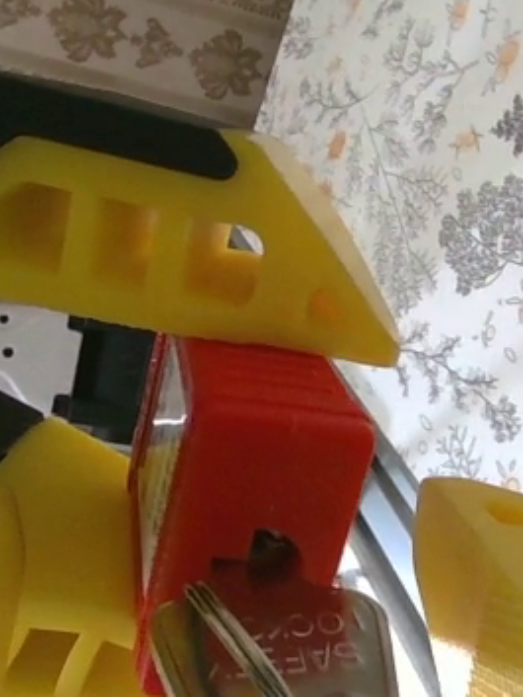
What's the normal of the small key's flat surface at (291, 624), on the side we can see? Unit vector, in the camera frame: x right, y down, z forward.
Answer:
[-0.08, -0.91, -0.40]
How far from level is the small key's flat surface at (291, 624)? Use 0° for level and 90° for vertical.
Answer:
69 deg.
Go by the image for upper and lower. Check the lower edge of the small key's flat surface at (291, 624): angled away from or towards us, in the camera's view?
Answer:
Towards.
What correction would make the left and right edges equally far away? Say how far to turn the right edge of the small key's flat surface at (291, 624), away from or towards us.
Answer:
Turn it 5 deg away from us.
